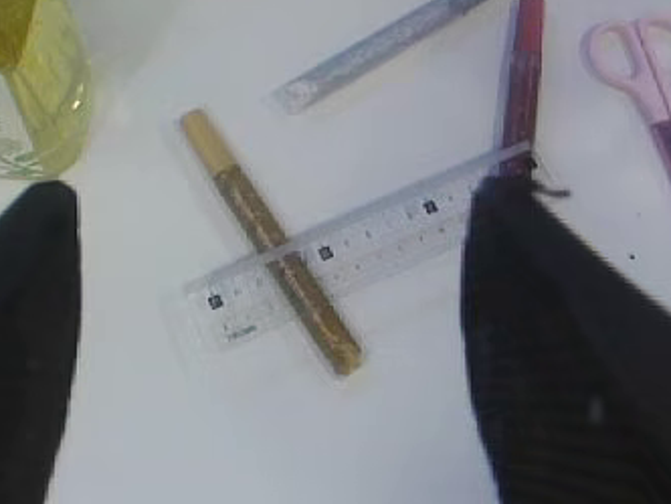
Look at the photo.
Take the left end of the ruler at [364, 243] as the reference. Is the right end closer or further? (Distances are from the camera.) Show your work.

Ends: right [533, 154]; left [193, 335]
Axis, left to right (right, down, forward): [0.87, -0.45, 0.18]
Result: further

